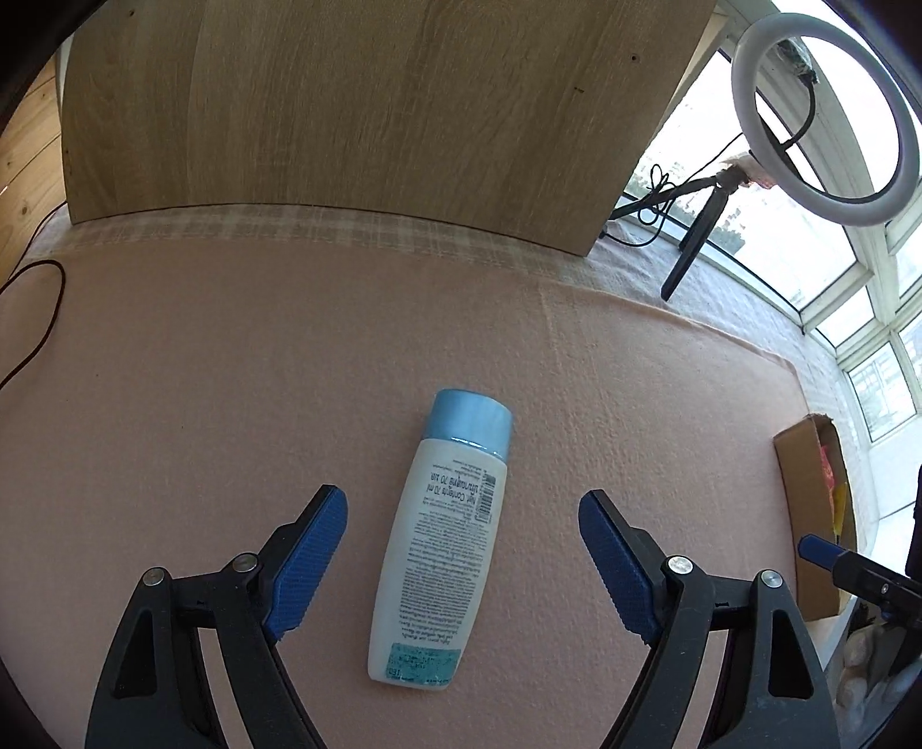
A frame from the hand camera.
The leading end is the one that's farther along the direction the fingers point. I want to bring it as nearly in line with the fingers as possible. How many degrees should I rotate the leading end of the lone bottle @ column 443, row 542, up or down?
Turn it down by 46°

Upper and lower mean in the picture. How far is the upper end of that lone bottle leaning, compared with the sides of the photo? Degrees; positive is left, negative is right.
-13

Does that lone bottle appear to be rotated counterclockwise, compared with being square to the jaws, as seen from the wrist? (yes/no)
No

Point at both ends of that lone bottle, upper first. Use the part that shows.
column 477, row 393 and column 407, row 689

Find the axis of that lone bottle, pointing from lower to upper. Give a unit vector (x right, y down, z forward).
(0.21, -0.83, 0.51)

